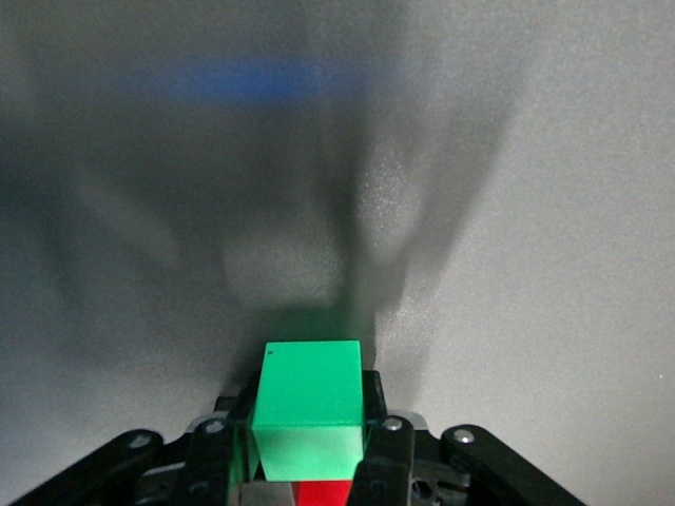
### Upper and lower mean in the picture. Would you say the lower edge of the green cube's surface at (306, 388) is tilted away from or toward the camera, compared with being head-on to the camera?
toward

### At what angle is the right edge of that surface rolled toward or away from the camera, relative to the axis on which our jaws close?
0 deg

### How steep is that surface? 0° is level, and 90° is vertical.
88 deg

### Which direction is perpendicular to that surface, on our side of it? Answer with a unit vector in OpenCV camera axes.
(-0.02, -0.84, -0.54)

